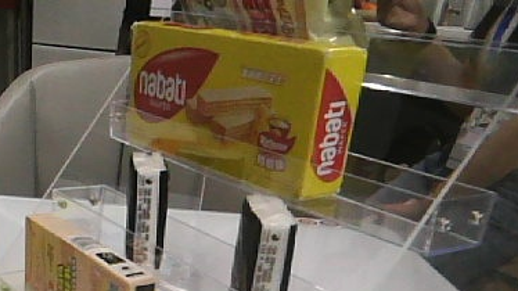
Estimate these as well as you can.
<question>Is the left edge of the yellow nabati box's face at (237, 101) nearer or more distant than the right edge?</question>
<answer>More distant.</answer>
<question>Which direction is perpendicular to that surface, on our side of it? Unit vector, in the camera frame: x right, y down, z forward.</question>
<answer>(-0.71, 0.06, -0.70)</answer>
